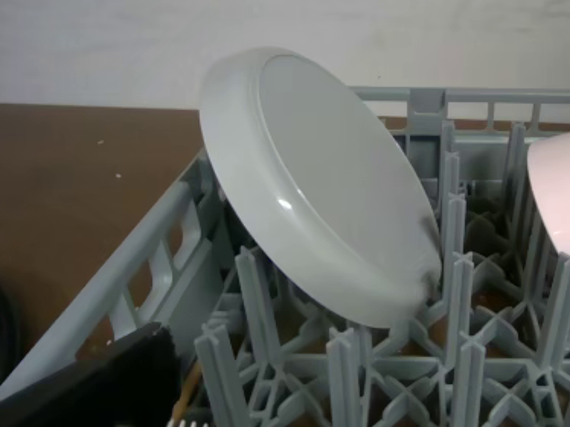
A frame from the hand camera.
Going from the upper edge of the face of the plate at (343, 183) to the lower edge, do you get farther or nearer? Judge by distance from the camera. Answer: Nearer
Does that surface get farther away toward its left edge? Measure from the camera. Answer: Nope
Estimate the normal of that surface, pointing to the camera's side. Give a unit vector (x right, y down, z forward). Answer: [0.70, -0.48, -0.54]
